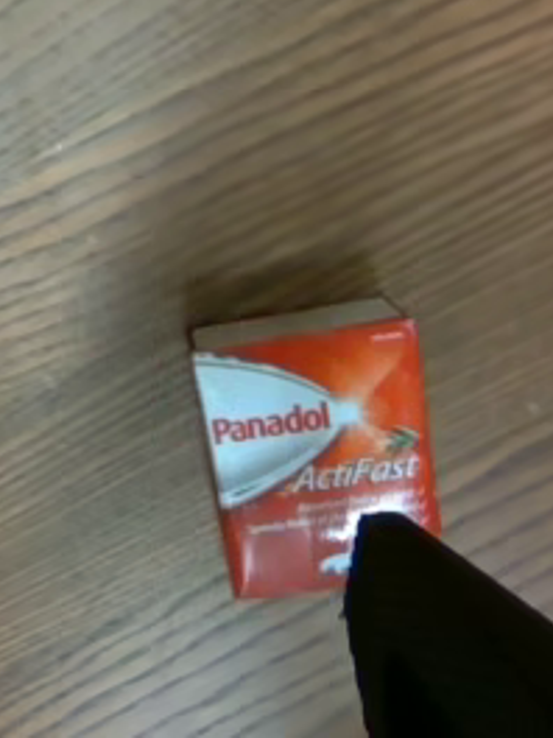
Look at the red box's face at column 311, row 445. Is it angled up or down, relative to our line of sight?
Down
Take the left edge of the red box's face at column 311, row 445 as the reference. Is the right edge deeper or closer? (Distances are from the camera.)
Deeper
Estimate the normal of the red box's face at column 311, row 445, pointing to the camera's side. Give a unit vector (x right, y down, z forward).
x=0.13, y=0.24, z=-0.96
